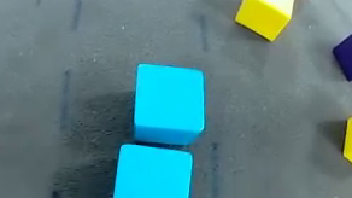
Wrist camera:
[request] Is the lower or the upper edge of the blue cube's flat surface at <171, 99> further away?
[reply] Upper
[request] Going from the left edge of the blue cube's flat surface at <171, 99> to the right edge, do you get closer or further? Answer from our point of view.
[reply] Further
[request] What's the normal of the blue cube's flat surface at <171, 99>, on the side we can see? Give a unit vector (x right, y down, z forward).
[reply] x=0.16, y=-0.40, z=-0.90
